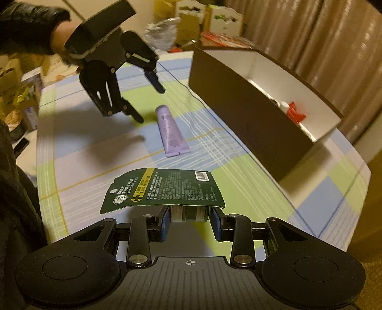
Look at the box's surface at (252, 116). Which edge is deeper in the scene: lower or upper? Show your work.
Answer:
Normal (right, down, forward): [-0.85, 0.34, -0.41]
Result: The lower edge
